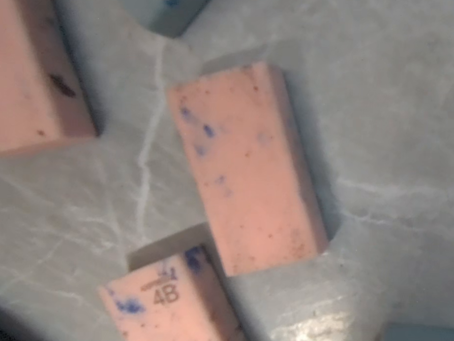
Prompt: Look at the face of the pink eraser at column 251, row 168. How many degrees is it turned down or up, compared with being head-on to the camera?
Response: Down by 8°.

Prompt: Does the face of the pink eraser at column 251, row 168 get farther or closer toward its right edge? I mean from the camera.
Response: Closer.

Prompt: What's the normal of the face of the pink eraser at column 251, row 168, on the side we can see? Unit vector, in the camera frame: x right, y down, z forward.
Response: [-0.52, 0.13, -0.84]

